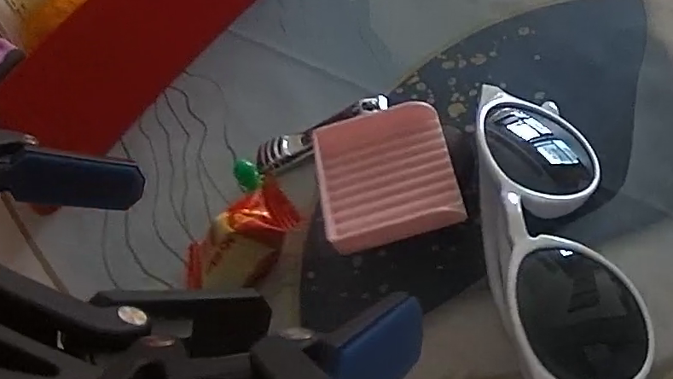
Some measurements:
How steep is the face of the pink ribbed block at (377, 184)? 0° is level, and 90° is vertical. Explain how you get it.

Normal (right, down, forward): x=-0.20, y=-0.51, z=-0.84
Up: x=-0.33, y=-0.60, z=-0.72
Result: 11°

